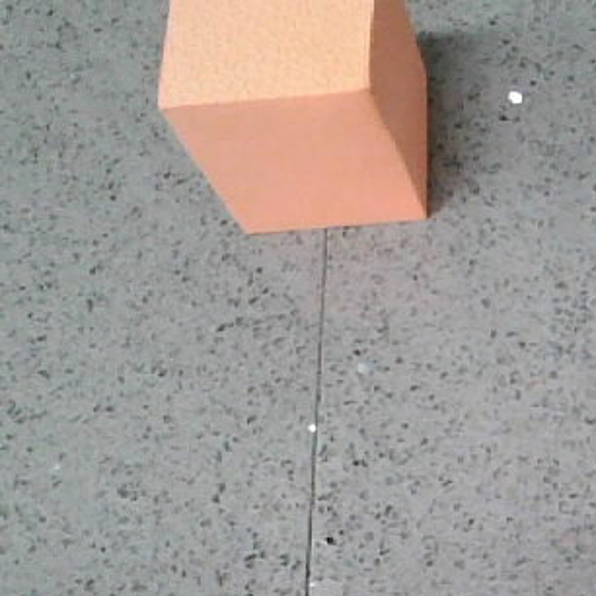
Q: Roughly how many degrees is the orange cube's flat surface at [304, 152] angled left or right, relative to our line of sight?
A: 7° left
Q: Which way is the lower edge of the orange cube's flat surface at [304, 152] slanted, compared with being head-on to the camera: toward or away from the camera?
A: away
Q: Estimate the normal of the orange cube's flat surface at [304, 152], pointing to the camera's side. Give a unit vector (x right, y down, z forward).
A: [-0.06, 0.86, -0.51]
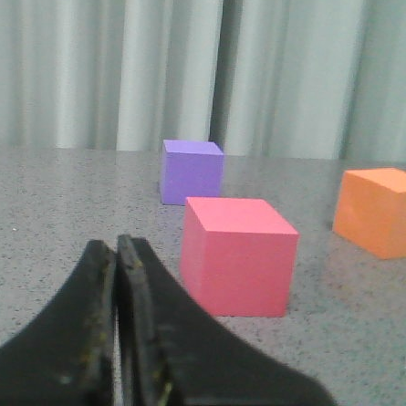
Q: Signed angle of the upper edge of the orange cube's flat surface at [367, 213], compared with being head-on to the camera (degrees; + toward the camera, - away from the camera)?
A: 8
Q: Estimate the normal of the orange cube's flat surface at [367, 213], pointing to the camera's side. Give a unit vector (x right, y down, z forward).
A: [-0.88, 0.08, -0.46]
